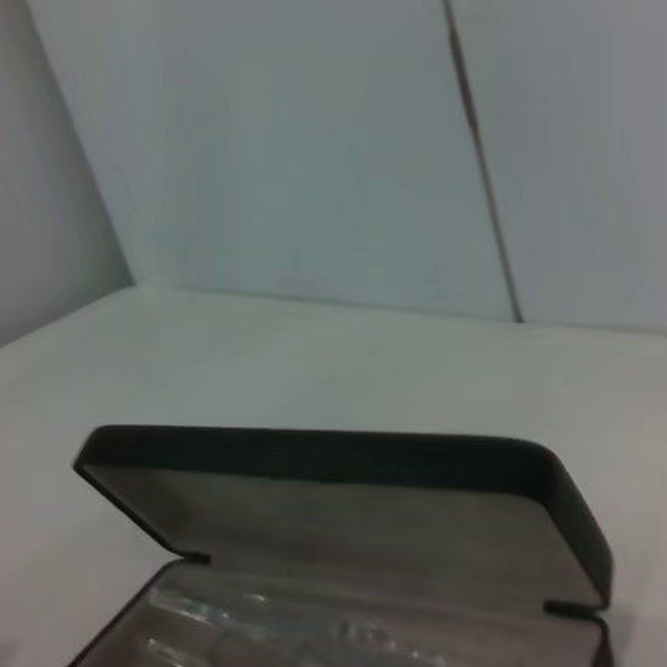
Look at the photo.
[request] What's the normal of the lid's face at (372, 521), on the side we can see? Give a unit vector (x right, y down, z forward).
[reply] x=-0.30, y=0.79, z=-0.53
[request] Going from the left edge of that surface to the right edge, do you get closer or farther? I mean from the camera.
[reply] closer
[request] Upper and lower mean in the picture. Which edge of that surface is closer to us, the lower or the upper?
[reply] upper
